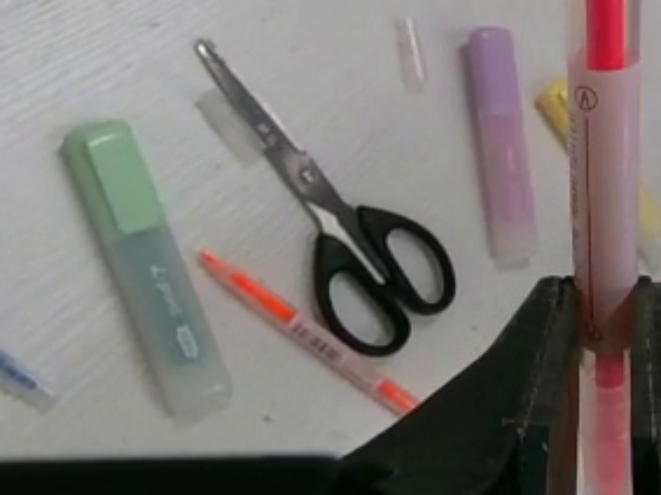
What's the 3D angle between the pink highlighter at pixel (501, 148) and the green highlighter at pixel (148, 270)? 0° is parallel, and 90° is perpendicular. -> 13 deg
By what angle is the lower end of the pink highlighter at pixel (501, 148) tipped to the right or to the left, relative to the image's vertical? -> To the right by 8 deg
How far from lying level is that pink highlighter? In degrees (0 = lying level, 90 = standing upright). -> 6 deg
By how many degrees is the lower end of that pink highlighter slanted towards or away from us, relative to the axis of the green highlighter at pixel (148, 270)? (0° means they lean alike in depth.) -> Towards us by 5 deg
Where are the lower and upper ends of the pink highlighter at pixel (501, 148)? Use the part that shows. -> (518, 267) and (484, 27)
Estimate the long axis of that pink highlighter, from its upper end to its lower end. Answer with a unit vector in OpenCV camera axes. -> [0.14, 0.99, 0.02]
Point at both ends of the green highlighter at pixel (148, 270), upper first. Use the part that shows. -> (86, 124) and (208, 412)
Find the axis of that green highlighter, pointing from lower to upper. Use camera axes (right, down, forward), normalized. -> [-0.36, -0.93, -0.05]
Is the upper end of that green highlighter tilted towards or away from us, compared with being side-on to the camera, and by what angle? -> Towards us by 1 deg
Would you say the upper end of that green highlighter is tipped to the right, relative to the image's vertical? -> No
